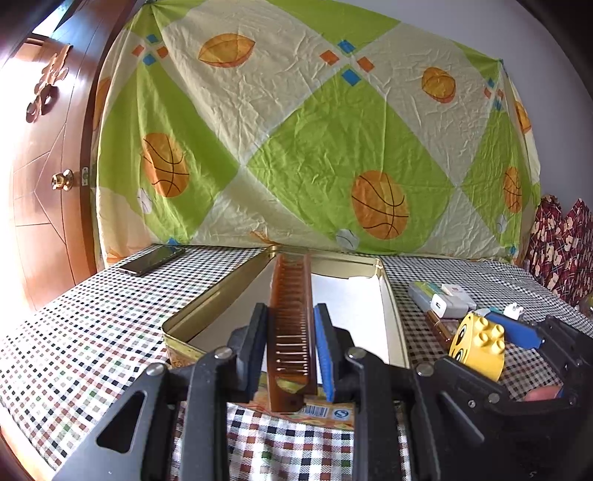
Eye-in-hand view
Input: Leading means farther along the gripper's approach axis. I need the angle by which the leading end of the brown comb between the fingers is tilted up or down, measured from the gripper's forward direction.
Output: up by 30°
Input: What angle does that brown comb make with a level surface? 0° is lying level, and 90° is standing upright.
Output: 27°
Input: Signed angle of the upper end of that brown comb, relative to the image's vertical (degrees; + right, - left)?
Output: 1
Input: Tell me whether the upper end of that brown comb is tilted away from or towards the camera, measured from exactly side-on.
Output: away
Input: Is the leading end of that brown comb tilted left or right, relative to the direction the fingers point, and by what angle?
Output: right by 1°
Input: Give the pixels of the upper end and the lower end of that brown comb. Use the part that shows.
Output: <291, 254> and <289, 412>
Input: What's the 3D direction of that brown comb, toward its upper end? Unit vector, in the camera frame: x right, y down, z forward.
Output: x=-0.01, y=-0.67, z=0.75
